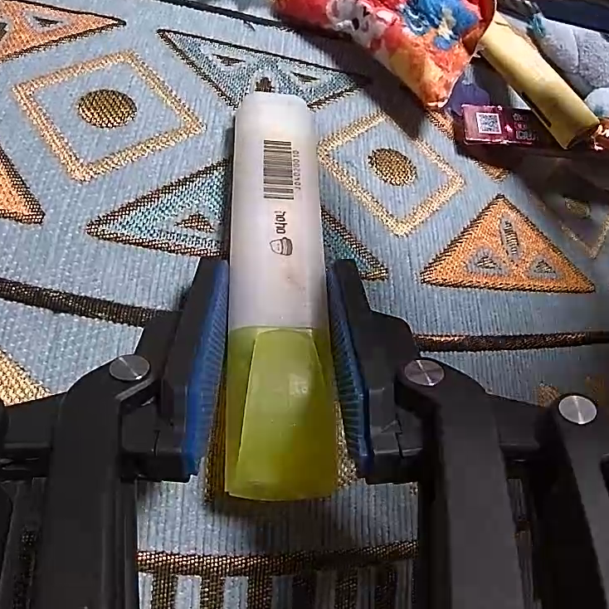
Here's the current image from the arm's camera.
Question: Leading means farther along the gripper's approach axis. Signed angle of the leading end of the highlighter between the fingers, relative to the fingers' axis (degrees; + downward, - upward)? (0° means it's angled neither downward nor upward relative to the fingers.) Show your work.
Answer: Ends: upper (273, 92); lower (282, 500)
Axis, lower to upper (right, down, forward): x=-0.05, y=-0.90, z=0.43
Fingers: x=-0.07, y=-0.55, z=0.83
Result: -31

